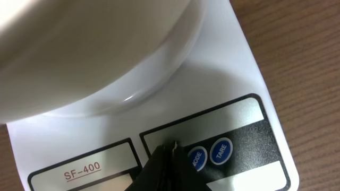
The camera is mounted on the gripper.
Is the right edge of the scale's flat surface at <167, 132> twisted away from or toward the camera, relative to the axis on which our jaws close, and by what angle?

5 degrees toward

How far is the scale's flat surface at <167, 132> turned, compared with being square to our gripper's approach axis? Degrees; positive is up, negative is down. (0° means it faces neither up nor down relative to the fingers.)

26

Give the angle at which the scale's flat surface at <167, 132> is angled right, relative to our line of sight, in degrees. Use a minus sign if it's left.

-6

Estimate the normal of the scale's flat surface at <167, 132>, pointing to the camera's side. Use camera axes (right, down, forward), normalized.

x=-0.09, y=0.00, z=-1.00

